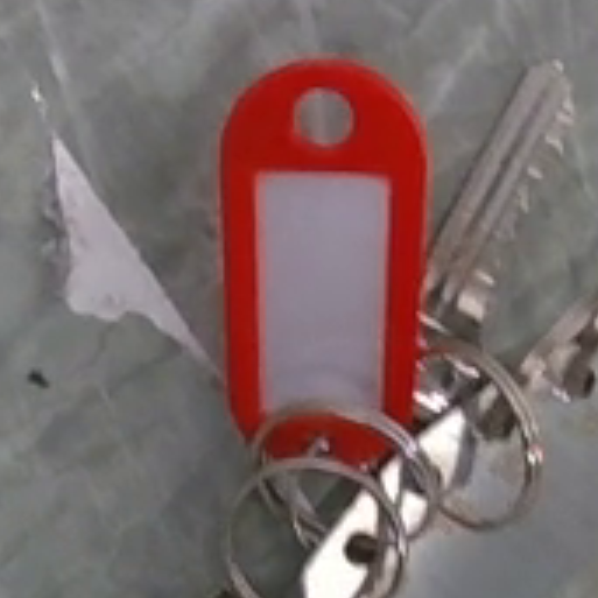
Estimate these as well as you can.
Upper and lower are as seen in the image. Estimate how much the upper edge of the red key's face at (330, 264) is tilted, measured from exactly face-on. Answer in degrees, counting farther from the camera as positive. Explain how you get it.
Normal (right, down, forward): x=0.03, y=0.44, z=-0.90
Result: -25

